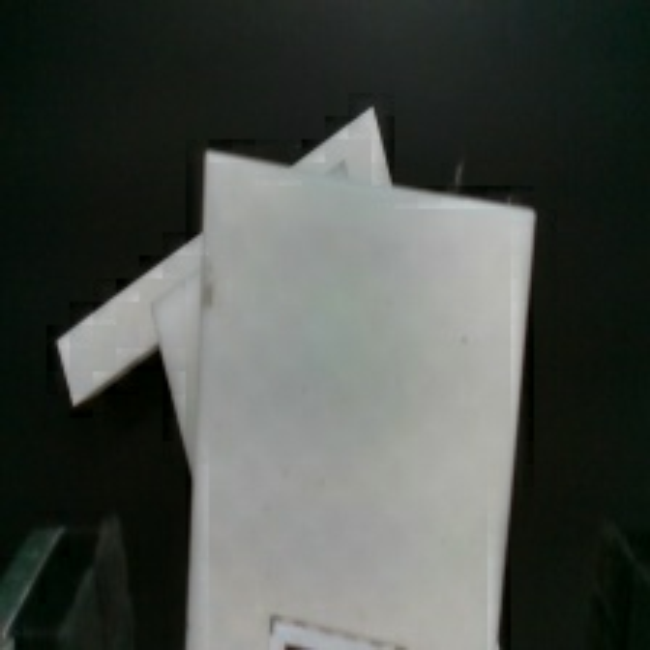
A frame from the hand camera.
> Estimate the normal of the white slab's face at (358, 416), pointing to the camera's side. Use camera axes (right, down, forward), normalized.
x=0.00, y=0.17, z=-0.99
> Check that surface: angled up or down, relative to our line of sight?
down
